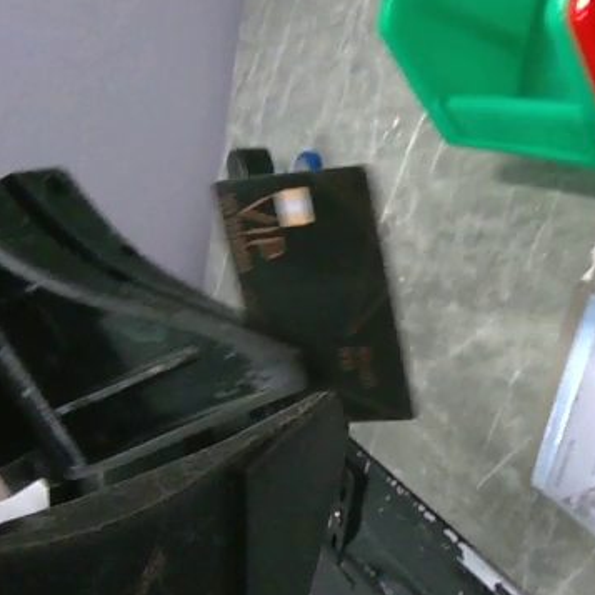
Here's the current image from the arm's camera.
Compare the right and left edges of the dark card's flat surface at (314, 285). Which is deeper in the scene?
left
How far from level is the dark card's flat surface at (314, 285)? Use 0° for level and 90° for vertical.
47°
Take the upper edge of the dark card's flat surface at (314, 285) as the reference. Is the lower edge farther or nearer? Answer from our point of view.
farther
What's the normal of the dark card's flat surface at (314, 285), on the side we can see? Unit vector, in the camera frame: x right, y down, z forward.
x=-0.37, y=0.34, z=-0.86
